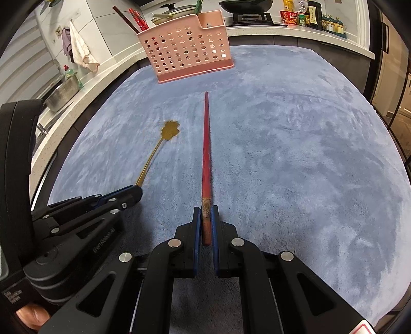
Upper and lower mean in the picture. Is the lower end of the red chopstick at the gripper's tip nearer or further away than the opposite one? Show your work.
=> Ends: lower x=206, y=246; upper x=207, y=91
Axis, upper to lower (right, down, forward): [-0.01, 0.78, -0.63]
Result: nearer
